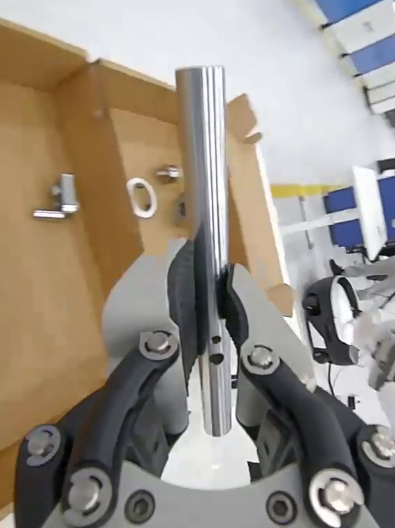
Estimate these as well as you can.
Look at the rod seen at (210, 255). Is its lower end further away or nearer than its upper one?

further away

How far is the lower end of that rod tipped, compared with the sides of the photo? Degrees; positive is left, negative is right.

-3

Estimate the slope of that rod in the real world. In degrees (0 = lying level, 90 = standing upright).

17 degrees

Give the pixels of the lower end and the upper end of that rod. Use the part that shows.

(219, 436) and (200, 66)

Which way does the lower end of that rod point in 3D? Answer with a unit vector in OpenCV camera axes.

[0.06, 0.94, 0.33]

